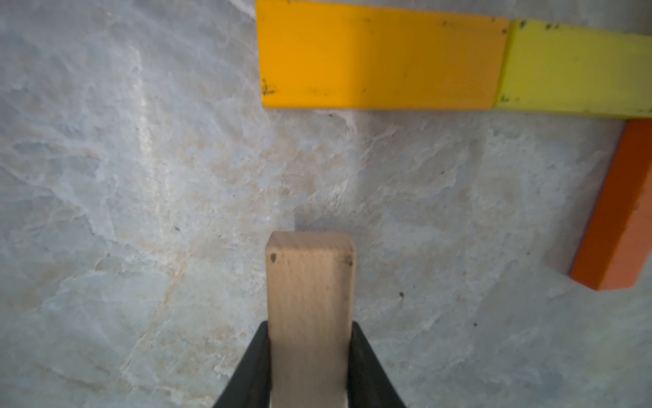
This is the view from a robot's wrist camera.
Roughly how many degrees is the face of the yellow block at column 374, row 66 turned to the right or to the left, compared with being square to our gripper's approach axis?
Right by 11 deg.

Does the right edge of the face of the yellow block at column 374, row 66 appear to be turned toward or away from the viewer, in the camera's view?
Away.

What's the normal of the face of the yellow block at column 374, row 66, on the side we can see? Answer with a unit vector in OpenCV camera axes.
(0.23, 0.26, -0.94)

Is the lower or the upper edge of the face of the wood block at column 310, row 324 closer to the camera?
Upper.

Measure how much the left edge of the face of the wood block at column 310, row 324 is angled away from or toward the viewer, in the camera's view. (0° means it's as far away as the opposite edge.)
0 deg.

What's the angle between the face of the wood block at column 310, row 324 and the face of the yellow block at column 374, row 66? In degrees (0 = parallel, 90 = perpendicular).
11 deg.

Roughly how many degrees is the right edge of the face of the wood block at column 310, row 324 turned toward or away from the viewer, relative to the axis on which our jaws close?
Away by 1 deg.

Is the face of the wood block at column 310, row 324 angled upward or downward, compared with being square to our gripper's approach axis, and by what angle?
Up by 16 deg.

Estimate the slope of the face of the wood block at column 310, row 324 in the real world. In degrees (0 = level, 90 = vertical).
12 deg.

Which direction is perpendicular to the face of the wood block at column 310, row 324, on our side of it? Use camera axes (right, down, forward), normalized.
(0.07, 0.18, -0.98)

